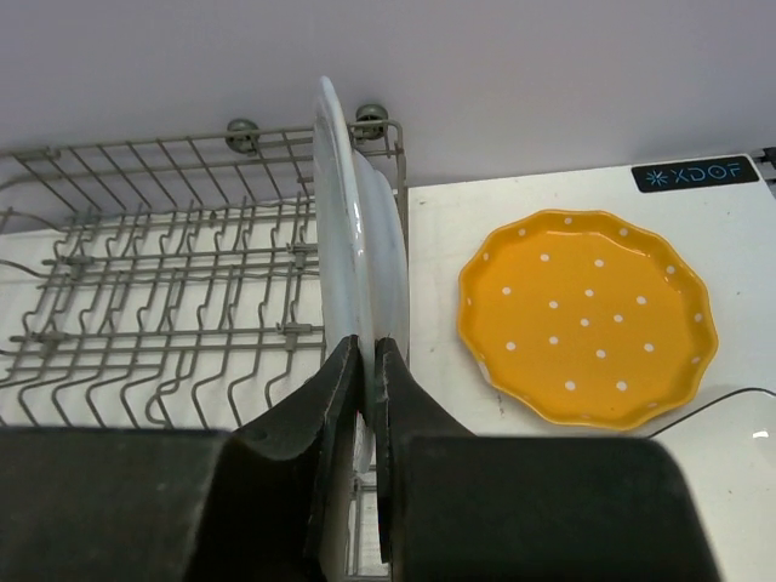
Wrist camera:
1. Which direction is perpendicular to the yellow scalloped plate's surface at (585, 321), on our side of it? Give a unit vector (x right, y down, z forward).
x=-0.13, y=-0.49, z=-0.86
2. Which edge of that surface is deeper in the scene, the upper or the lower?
The upper edge
